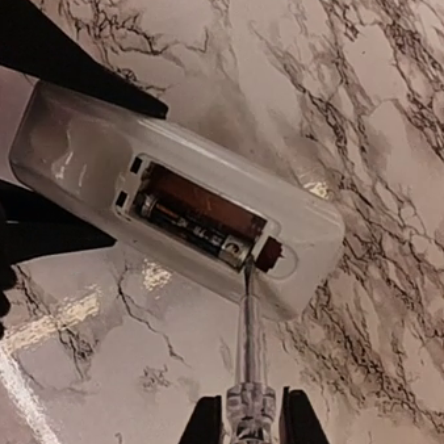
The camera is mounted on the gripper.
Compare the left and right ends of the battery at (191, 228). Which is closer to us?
Right.
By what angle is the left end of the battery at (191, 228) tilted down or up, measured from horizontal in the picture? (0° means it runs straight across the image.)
Up by 28°.
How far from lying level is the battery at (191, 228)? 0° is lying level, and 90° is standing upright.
16°.
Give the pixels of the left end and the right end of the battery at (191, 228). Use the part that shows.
(136, 199) and (247, 257)
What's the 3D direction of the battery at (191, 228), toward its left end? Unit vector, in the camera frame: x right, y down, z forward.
(-0.88, -0.45, 0.13)
